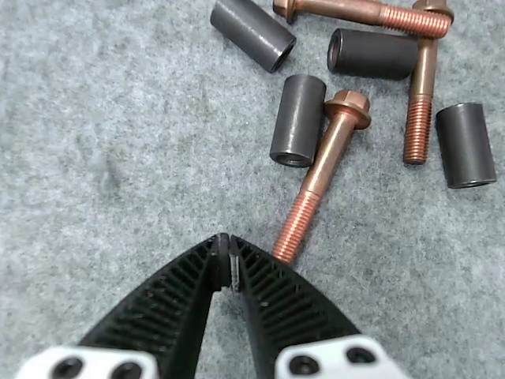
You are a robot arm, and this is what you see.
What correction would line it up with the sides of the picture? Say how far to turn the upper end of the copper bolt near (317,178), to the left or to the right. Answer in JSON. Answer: {"turn": "left", "degrees": 25}
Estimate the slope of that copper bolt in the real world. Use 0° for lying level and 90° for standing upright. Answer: 9°
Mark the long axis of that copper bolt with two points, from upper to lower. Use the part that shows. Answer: (357,92) and (280,260)
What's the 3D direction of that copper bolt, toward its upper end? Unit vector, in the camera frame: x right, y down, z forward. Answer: [0.42, -0.91, 0.05]
